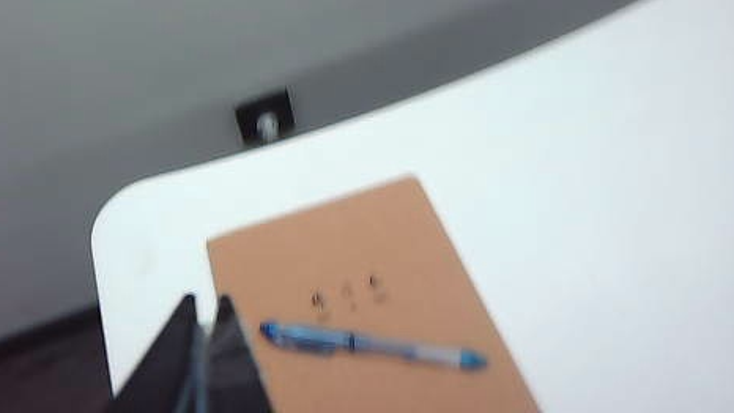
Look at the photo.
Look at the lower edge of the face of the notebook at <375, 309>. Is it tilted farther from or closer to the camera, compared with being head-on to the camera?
closer
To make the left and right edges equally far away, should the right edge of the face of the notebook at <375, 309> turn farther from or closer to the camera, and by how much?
turn it farther from the camera by 4°
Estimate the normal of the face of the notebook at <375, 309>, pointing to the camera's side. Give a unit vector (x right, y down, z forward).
[-0.07, -0.61, -0.79]
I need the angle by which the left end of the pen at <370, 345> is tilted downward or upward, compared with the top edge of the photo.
up by 7°
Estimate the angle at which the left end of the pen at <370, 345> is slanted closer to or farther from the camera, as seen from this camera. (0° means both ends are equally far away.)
farther by 4°
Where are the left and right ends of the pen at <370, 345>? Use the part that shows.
<259, 332> and <485, 360>
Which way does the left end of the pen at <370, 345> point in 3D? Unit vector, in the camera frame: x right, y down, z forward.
[-0.99, -0.06, 0.08]
